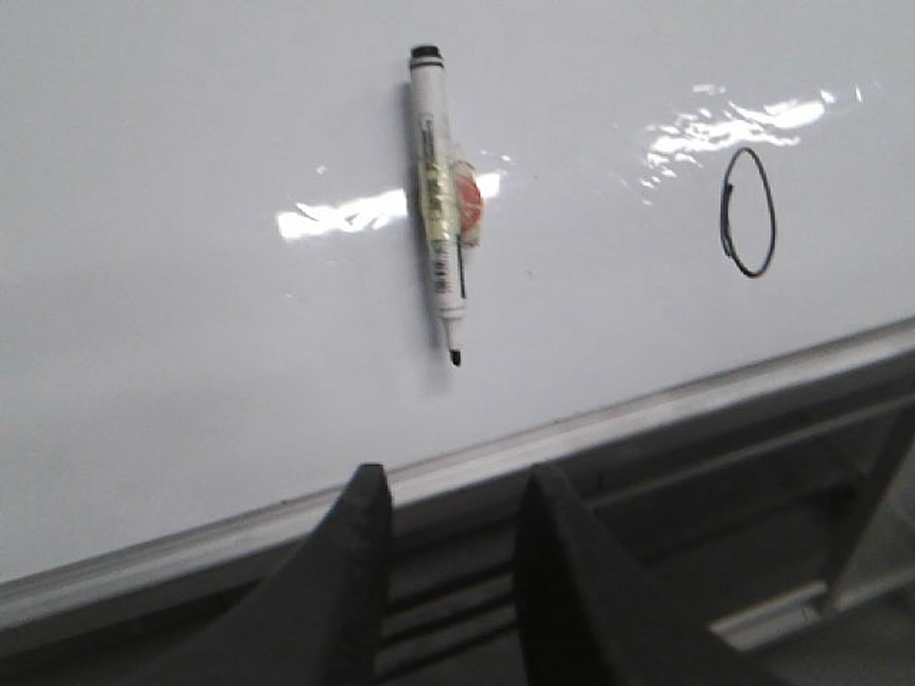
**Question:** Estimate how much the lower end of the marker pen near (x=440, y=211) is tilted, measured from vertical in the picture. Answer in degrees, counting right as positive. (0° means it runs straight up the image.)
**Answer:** 6

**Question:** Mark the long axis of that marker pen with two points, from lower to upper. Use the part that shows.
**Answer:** (x=457, y=365) and (x=421, y=46)

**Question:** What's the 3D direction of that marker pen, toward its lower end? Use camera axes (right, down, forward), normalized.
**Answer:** [0.11, 0.98, 0.18]

